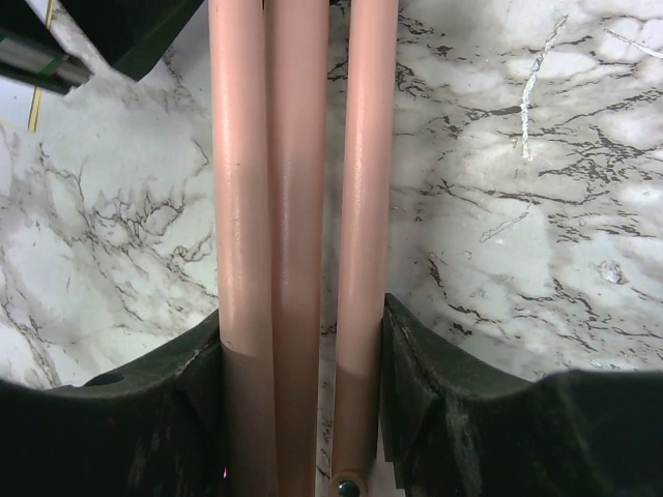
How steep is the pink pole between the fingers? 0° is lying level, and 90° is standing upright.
3°

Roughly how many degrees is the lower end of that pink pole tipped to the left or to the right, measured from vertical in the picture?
3° left

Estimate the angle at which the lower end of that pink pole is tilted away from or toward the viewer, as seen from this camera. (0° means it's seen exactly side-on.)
6° away

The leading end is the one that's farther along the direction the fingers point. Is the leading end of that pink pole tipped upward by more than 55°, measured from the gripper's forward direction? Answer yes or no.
no

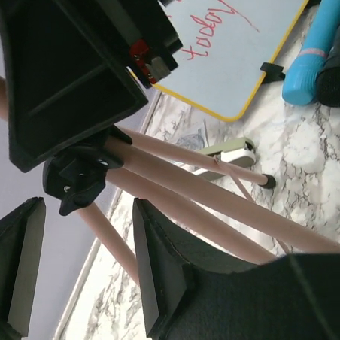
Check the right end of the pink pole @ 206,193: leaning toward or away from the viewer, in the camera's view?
away

